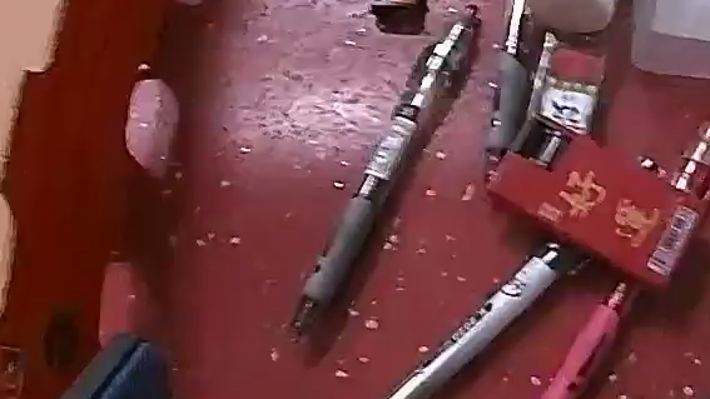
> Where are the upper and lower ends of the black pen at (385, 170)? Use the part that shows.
(476, 6) and (297, 335)
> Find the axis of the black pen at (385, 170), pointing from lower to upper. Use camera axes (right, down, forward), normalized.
[0.47, -0.86, 0.20]
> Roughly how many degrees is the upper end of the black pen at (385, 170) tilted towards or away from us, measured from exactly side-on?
away from us by 15°
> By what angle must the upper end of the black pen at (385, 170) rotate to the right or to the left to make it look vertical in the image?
turn it to the left by 29°
